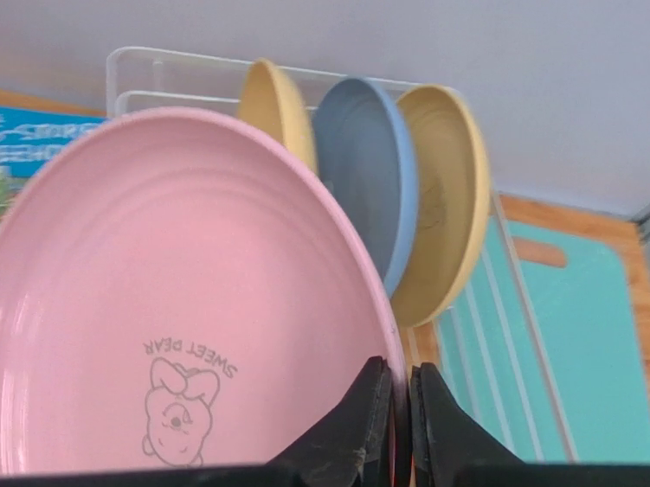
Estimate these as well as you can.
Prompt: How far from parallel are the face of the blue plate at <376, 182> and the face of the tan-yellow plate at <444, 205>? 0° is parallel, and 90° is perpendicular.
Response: 6°

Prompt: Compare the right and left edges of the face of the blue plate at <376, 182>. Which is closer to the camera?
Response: right

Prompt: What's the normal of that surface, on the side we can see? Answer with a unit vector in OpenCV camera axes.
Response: [-0.89, -0.07, -0.45]

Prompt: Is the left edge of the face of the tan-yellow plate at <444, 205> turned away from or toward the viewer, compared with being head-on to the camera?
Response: away

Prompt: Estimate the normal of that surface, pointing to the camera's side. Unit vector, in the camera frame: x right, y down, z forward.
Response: [-0.93, -0.02, -0.37]

